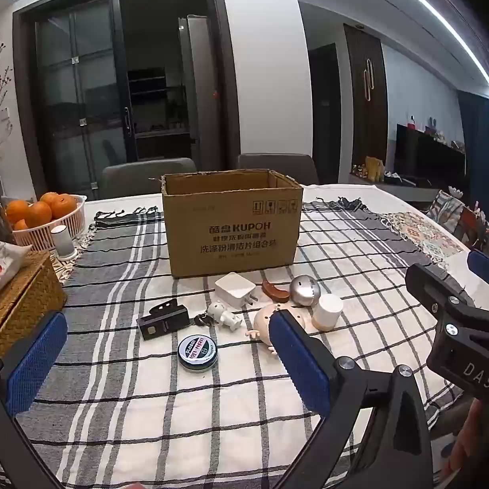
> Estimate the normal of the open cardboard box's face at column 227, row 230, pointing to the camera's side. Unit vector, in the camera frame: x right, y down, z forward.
[0.27, 0.49, -0.83]
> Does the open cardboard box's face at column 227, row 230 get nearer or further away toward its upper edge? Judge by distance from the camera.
nearer
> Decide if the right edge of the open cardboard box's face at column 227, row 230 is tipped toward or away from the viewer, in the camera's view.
away
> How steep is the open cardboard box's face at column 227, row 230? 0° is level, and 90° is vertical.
90°
